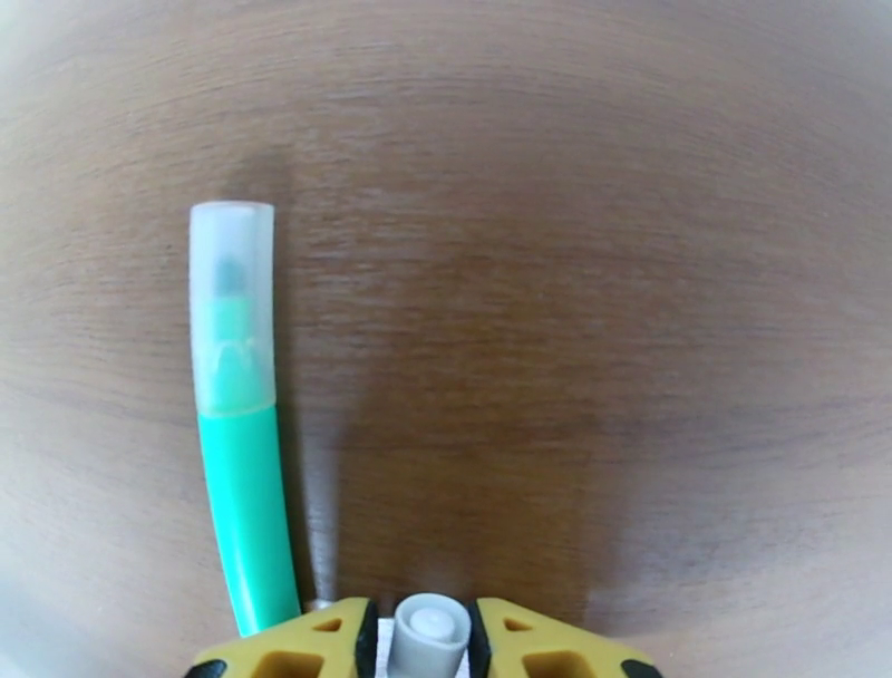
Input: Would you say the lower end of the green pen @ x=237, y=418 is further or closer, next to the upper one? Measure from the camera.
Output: Further
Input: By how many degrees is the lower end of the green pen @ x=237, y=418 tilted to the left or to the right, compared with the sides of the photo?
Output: 5° to the right
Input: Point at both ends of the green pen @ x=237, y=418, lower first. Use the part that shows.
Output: x=271, y=632 and x=235, y=201
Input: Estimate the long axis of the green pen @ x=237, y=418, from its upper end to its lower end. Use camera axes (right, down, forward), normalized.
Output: x=-0.03, y=0.99, z=0.12
